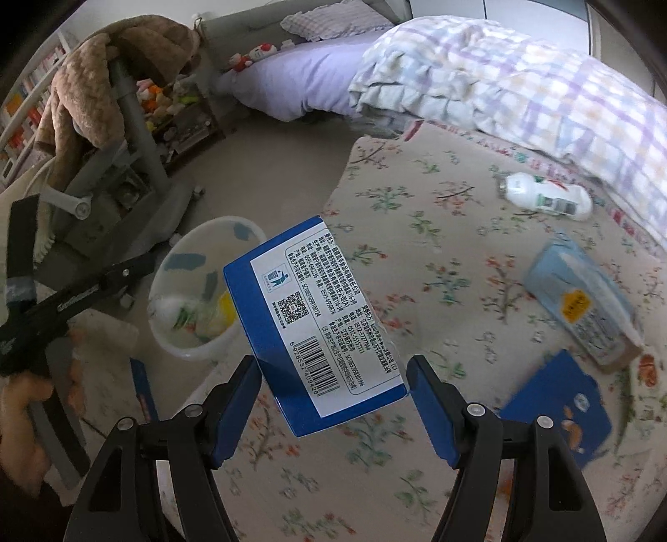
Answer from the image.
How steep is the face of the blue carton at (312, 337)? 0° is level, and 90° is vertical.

20°.

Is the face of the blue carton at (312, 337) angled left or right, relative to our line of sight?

Left.

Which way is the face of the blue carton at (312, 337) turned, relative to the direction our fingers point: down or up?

Up.

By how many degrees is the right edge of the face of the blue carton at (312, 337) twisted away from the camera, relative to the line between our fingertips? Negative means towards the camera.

-9

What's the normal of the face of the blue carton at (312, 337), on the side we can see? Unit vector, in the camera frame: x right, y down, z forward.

[-0.17, -0.22, -0.96]

